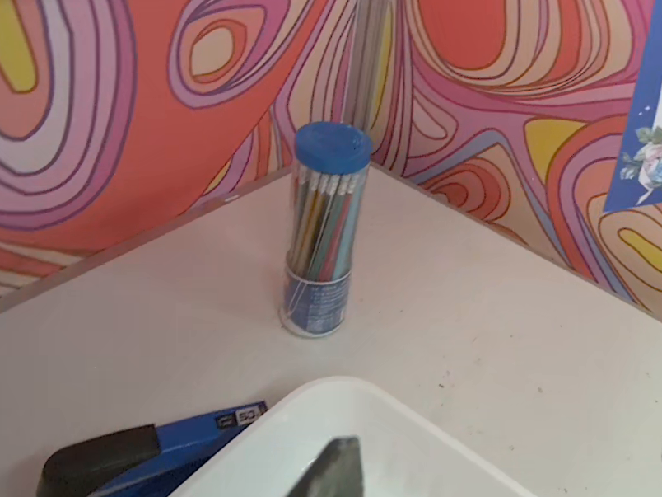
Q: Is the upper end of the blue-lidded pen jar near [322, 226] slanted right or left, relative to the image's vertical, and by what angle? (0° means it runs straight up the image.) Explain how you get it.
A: Ends: upper [336, 122]; lower [306, 336]
Result: right by 8°
